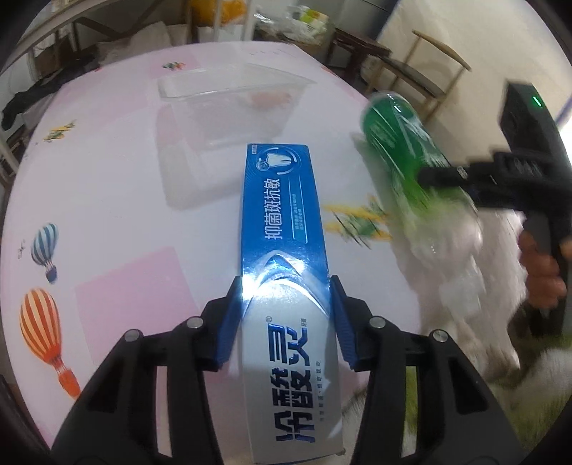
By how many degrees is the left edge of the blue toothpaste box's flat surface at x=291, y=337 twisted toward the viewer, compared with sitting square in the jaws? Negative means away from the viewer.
4

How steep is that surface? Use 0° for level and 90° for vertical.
6 degrees.

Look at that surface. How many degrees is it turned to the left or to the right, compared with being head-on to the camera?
6 degrees to the right.

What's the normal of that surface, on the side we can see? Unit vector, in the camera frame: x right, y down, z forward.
x=0.08, y=-0.47, z=-0.88

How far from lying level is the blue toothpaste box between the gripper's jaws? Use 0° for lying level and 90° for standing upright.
0 degrees.

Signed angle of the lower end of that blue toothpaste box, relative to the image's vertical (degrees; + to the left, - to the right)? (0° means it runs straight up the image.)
-5

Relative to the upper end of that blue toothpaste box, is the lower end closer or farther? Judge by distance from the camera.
Closer.

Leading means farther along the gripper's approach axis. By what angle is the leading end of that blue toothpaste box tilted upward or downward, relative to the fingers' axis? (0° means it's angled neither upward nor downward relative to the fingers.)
47 degrees upward.

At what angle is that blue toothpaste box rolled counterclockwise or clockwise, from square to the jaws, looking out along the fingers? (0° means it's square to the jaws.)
6 degrees counterclockwise.

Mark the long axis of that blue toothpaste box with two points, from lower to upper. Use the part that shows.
x=301, y=462 and x=276, y=142

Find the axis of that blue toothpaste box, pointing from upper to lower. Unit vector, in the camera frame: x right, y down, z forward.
x=0.07, y=0.89, z=-0.45

